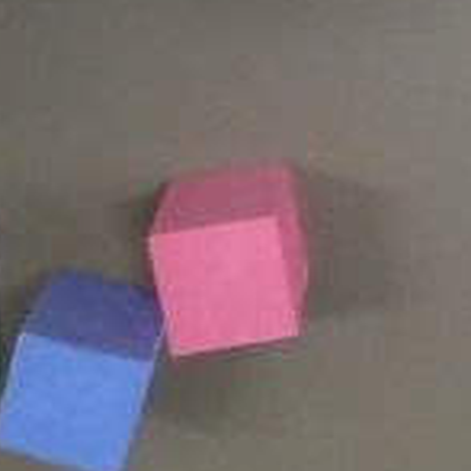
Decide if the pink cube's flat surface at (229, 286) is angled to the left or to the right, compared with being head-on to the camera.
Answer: Left
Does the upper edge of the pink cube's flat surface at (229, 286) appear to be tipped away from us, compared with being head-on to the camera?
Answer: No
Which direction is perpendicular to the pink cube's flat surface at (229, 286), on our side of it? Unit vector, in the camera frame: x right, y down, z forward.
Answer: x=-0.16, y=0.43, z=-0.89
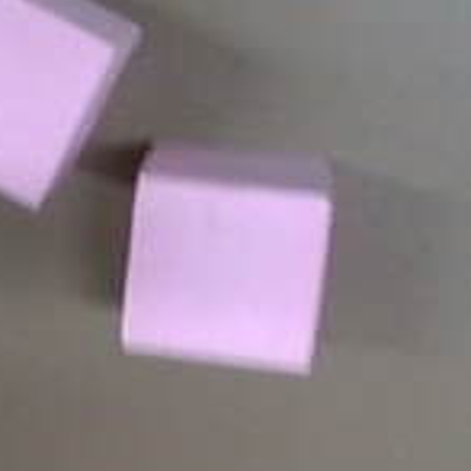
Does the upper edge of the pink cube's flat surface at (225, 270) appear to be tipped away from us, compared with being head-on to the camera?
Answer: No
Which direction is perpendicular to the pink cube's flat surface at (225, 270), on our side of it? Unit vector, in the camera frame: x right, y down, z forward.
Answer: x=-0.07, y=0.27, z=-0.96
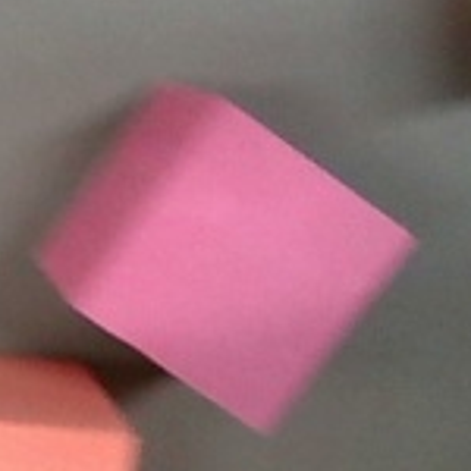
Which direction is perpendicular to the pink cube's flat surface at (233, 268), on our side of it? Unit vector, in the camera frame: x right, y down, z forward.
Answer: x=0.30, y=0.17, z=-0.94
